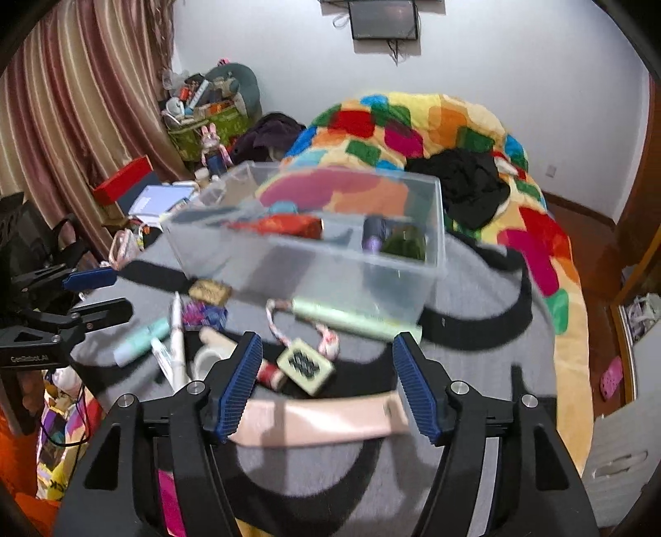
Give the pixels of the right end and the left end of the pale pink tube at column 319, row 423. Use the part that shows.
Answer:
column 407, row 413 and column 230, row 421
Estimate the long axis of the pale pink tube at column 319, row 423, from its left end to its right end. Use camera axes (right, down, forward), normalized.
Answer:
(1.00, -0.06, 0.03)
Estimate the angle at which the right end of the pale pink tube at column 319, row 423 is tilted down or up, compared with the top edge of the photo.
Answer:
Up by 3°
